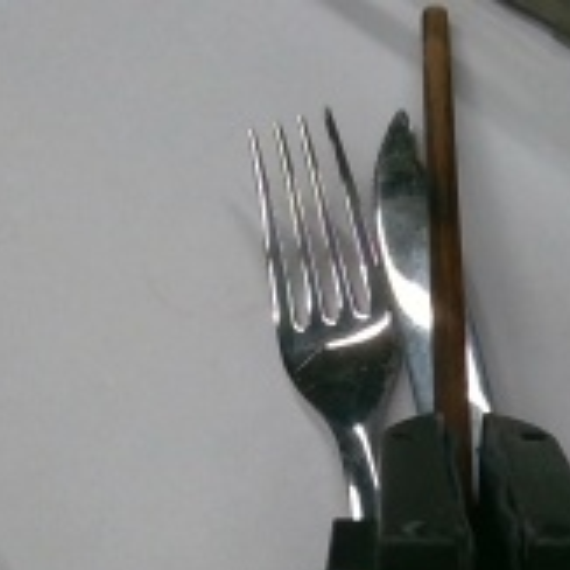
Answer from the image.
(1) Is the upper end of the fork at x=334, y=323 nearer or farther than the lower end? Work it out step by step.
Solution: Ends: upper x=290, y=116; lower x=375, y=516
Axis, lower to upper (right, down, forward): (-0.13, -0.76, 0.63)
Result: Farther.
